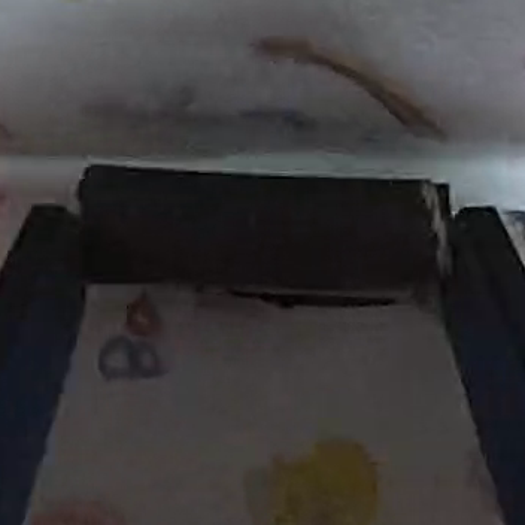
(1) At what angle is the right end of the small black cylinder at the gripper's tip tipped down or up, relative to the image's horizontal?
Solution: down by 2°
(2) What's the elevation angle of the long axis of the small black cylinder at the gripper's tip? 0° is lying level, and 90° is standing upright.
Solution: 2°
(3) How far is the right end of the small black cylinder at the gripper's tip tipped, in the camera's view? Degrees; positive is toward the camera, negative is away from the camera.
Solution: 4
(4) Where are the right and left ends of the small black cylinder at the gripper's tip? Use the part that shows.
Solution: (447, 239) and (75, 228)
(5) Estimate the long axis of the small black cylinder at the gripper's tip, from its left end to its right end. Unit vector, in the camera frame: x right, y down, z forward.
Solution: [1.00, 0.03, -0.07]
